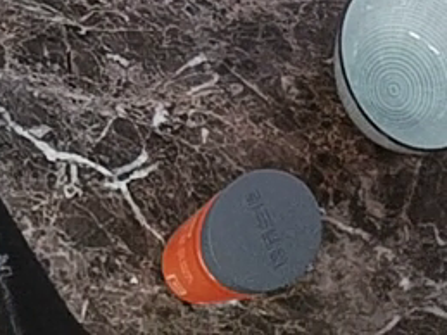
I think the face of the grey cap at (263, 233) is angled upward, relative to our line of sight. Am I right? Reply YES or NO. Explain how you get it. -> Normal (right, down, forward): x=0.24, y=-0.25, z=-0.94
Result: YES
